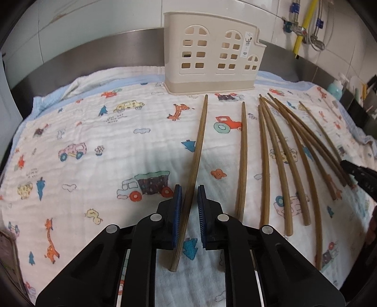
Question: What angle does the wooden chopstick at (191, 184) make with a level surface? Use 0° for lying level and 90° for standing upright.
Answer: 1°

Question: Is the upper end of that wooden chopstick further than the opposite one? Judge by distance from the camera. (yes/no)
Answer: yes

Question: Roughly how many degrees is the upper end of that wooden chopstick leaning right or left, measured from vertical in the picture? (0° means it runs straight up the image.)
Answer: 11° right

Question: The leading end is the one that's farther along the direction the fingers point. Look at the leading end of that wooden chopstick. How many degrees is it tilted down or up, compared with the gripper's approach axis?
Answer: 37° up

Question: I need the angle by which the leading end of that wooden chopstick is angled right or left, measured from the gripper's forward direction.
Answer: 13° right

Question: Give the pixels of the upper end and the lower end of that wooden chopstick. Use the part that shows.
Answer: (207, 94) and (173, 271)

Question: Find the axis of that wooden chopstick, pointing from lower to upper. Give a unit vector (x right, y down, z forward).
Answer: x=0.18, y=-0.78, z=0.60

